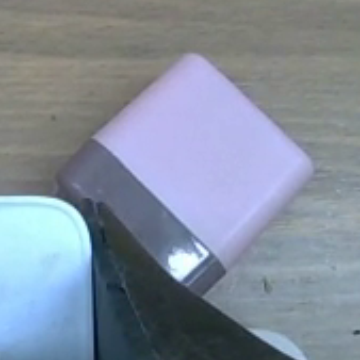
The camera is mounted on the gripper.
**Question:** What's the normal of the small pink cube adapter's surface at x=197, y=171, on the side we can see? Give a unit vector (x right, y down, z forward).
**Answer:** x=0.20, y=-0.15, z=-0.97

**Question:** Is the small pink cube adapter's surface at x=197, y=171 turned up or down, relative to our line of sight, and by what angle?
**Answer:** 9° up

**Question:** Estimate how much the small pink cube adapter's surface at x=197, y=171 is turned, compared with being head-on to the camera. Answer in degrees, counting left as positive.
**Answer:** -13

